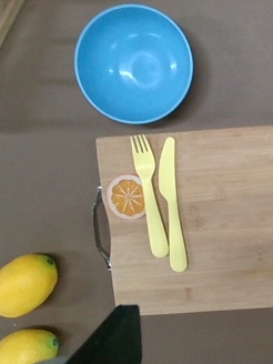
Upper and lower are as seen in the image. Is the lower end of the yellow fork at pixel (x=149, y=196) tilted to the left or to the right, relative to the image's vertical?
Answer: Right
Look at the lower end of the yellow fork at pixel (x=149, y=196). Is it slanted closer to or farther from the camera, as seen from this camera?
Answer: Farther
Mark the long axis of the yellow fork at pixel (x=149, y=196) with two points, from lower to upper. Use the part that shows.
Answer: (x=160, y=257) and (x=139, y=135)
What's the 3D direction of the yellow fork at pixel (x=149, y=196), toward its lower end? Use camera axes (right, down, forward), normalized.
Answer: x=0.17, y=0.98, z=0.11
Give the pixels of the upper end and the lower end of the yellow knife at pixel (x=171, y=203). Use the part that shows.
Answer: (x=163, y=137) and (x=180, y=271)
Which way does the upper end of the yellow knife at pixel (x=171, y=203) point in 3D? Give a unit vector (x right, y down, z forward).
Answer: x=-0.13, y=-0.98, z=-0.12
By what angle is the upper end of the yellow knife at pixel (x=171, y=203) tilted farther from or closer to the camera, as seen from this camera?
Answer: 11 degrees closer
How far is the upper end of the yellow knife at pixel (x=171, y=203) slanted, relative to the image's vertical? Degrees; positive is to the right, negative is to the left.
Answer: -7
